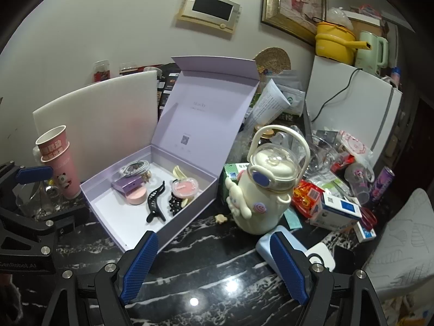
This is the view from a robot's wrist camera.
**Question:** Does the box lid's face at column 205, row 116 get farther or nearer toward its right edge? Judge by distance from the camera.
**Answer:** Nearer.

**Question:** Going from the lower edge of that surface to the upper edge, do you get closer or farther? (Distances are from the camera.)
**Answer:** Farther.

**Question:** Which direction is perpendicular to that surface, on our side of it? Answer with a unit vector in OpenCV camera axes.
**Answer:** x=-0.43, y=-0.08, z=-0.90

